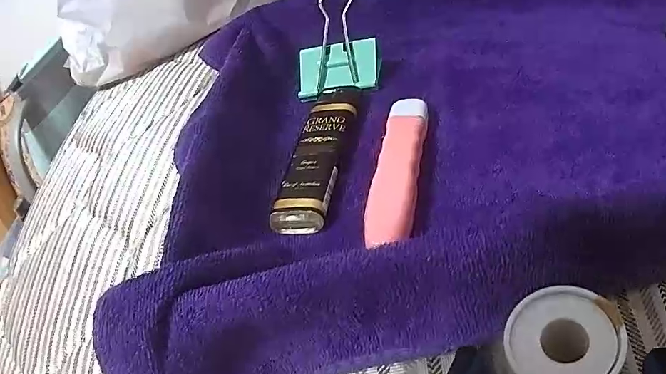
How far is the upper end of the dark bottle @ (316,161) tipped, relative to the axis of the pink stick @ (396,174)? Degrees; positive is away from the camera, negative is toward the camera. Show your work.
Ends: upper (346,85); lower (291,238)
Axis, lower to upper (right, down, forward): x=0.22, y=-0.74, z=0.63
Other ends: upper (412,97); lower (384,251)
Other axis, lower to upper: x=0.21, y=-0.74, z=0.64
Result: -1
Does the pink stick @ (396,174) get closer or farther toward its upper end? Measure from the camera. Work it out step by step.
Ends: upper (412,97); lower (384,251)
Axis, lower to upper (right, down, forward): x=0.21, y=-0.74, z=0.64
Result: farther
